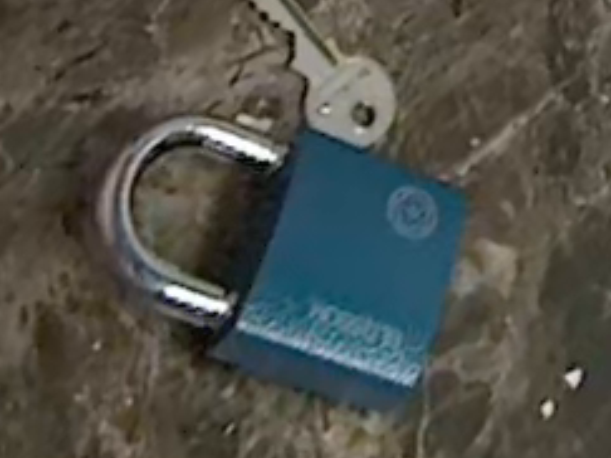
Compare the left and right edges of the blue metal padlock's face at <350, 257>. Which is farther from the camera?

The right edge.

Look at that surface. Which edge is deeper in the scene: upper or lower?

The upper edge.

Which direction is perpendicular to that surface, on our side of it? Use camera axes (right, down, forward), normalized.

(0.42, -0.36, -0.83)

